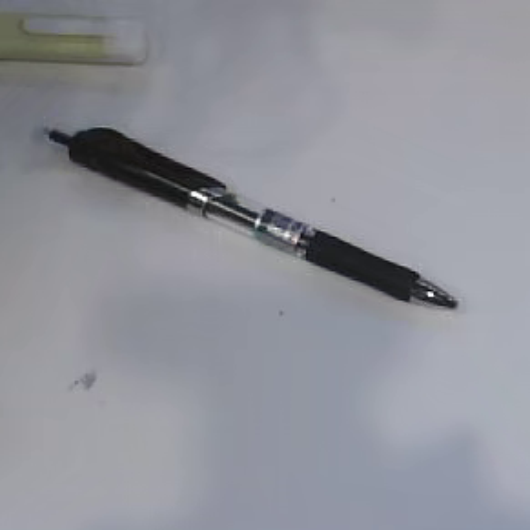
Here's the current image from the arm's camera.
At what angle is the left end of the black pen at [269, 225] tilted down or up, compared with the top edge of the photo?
24° up
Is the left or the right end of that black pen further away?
The left end
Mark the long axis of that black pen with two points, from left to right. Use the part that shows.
[48, 127] and [455, 308]
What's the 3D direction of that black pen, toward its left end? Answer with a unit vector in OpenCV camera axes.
[-0.88, -0.39, 0.29]
